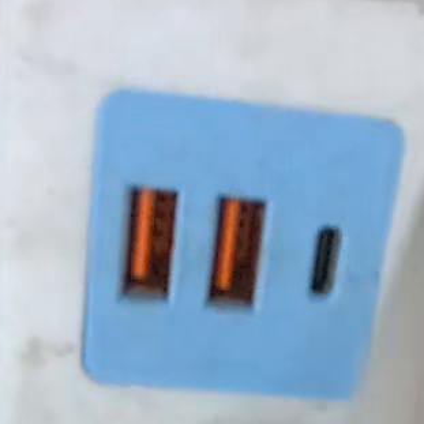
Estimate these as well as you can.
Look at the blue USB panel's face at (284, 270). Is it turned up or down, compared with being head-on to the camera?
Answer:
Down.
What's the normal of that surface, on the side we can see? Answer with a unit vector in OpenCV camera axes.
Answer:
[0.00, 0.38, -0.93]
